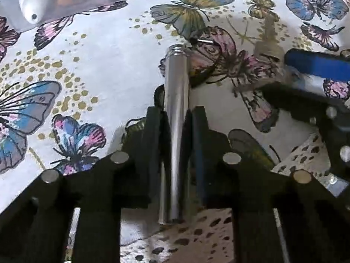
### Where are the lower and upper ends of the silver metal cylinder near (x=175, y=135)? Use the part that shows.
(x=172, y=224) and (x=179, y=44)

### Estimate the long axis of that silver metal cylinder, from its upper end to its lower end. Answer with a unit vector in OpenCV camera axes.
[-0.04, 0.97, -0.24]

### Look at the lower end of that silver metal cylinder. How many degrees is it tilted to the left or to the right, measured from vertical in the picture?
2° left

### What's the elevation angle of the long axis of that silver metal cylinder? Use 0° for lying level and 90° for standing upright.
4°

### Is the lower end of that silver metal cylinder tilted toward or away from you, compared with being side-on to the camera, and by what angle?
16° toward

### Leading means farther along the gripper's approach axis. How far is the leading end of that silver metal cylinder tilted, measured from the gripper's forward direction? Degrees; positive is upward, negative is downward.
42

